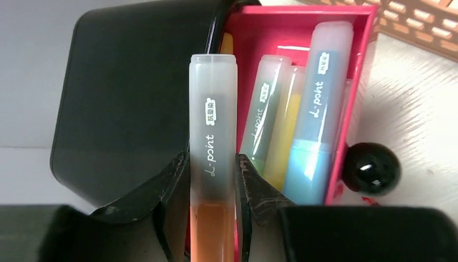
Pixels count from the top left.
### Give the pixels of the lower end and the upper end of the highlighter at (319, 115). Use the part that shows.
(300, 204) and (338, 21)

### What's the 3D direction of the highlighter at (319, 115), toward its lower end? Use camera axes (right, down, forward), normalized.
x=-0.22, y=0.97, z=-0.05

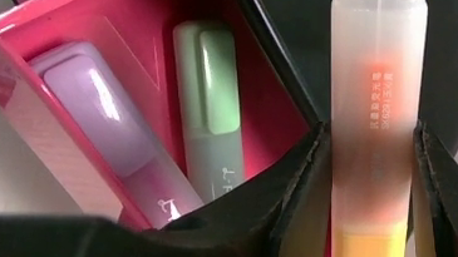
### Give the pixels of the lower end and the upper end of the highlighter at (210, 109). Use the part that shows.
(221, 199) and (200, 21)

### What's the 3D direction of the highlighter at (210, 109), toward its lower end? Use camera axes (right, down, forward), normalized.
x=0.12, y=0.98, z=0.15

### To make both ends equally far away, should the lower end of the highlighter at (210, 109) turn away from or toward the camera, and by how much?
turn it toward the camera by 6°

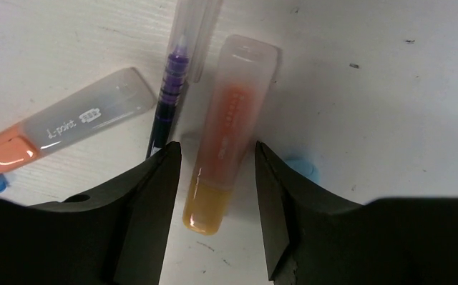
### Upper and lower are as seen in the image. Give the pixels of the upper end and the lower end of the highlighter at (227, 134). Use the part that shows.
(254, 40) and (198, 232)

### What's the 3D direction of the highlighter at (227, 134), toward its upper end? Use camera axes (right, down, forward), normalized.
x=0.25, y=-0.82, z=-0.51

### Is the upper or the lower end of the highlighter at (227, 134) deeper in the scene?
lower

